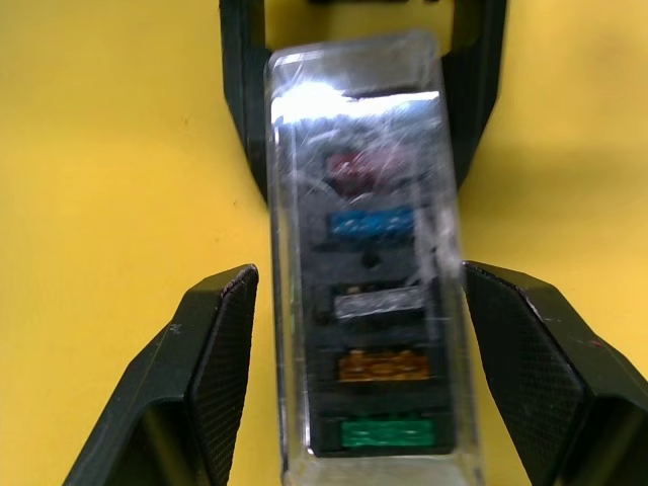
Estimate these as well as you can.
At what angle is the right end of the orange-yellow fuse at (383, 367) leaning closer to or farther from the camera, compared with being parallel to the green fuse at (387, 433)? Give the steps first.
Ends: right (429, 365); left (339, 368)
Axis, left to right (right, down, forward): [0.99, -0.06, -0.11]
Other ends: right (434, 432); left (341, 433)
Other axis, left to right: [1.00, -0.04, -0.08]
Result: 2° closer
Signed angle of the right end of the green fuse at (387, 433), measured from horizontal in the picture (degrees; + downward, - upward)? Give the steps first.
Ends: right (434, 432); left (341, 433)
Result: -1
